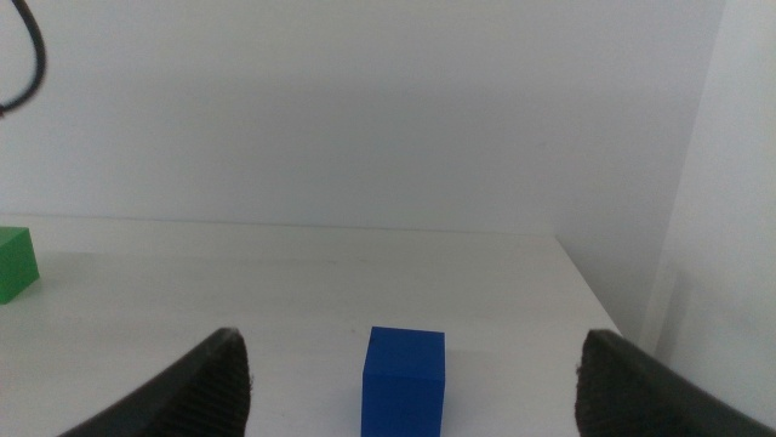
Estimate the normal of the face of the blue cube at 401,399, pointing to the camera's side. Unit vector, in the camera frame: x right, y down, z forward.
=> (-0.08, 0.38, -0.92)
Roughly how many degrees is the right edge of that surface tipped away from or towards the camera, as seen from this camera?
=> towards by 5°
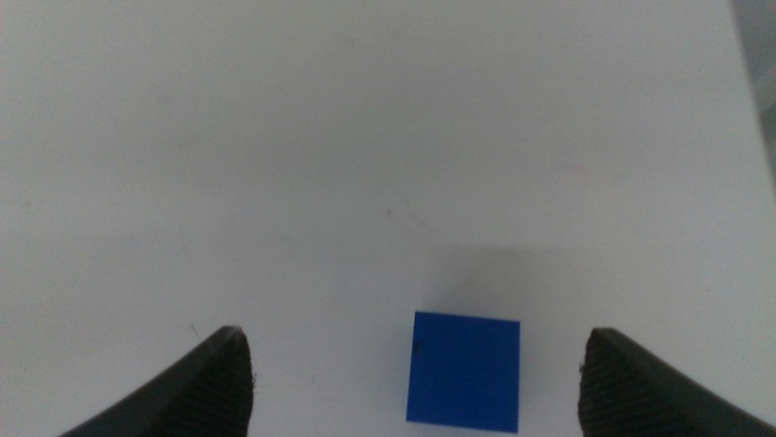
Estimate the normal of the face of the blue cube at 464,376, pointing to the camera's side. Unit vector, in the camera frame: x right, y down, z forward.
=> (-0.04, -0.37, -0.93)
